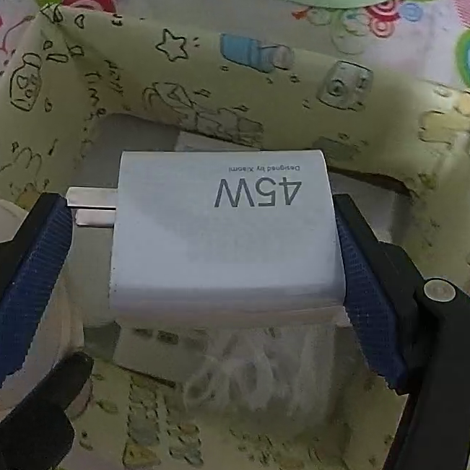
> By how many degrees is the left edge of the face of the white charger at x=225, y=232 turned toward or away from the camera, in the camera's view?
3° toward the camera
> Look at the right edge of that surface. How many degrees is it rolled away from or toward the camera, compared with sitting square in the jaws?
1° toward the camera
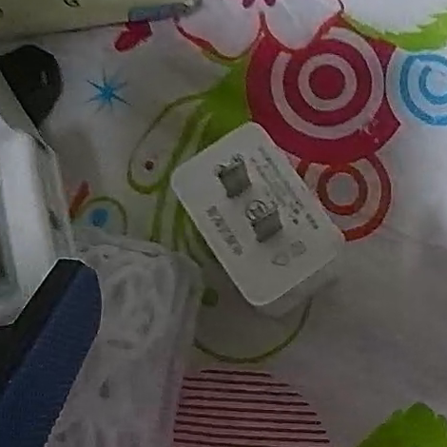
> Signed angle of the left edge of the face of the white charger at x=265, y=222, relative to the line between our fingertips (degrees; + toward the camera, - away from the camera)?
-1
